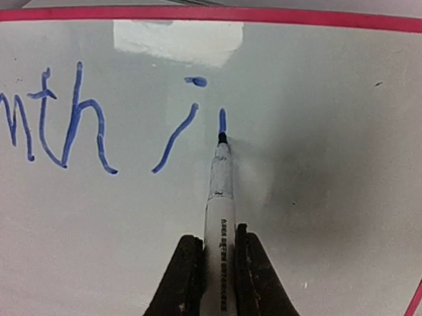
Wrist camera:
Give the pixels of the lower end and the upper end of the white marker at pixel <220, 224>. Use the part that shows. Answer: <217, 315> and <222, 132>
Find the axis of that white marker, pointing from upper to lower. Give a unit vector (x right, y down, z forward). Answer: (-0.04, 0.54, -0.84)
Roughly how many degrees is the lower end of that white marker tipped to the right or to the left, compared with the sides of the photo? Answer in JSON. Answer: {"direction": "left", "degrees": 1}
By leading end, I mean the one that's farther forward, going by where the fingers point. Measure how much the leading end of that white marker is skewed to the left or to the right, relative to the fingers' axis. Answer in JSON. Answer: {"direction": "right", "degrees": 2}
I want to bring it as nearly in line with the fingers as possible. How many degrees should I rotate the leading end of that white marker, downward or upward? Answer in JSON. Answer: {"turn": "up", "degrees": 8}
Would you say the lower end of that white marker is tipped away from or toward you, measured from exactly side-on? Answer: Toward.
